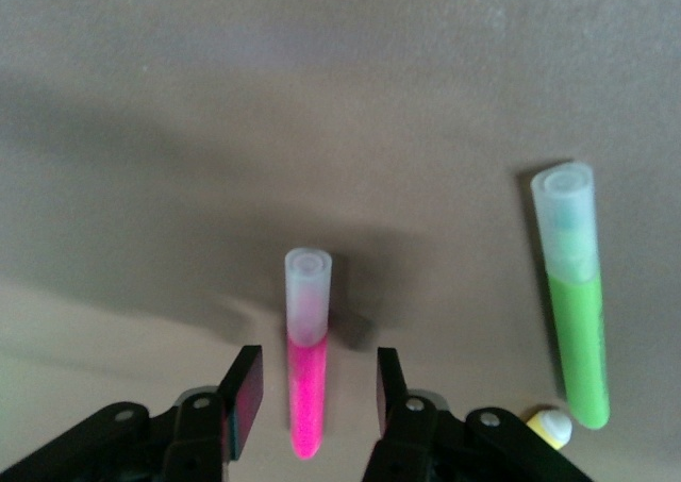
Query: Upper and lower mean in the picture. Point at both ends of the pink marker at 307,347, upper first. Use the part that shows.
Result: 307,248 and 306,459
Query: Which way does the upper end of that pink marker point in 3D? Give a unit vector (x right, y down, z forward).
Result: (0.05, -0.79, -0.61)
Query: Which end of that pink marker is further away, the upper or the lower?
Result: lower
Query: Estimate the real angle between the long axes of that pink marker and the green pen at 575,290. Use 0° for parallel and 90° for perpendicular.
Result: 26°
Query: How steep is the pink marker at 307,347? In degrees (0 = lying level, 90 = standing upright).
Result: 1°
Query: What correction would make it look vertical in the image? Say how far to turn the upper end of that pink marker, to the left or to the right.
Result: 0°
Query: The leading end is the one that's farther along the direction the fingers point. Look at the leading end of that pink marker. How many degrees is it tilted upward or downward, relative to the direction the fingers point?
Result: down by 59°
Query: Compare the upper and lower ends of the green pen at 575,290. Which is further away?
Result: lower
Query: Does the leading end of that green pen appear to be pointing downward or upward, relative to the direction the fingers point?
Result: down
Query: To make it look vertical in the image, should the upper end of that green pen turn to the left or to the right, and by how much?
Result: turn it right by 7°
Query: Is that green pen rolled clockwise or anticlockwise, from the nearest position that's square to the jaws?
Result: anticlockwise
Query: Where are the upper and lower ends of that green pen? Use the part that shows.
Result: 559,164 and 593,428
